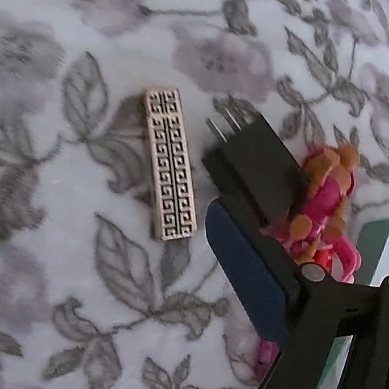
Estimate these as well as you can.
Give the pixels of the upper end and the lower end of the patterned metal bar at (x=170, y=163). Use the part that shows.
(x=160, y=87) and (x=177, y=239)
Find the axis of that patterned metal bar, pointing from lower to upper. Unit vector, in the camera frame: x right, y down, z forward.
(-0.12, -0.99, 0.04)
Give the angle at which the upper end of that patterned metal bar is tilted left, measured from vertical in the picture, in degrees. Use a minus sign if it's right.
6
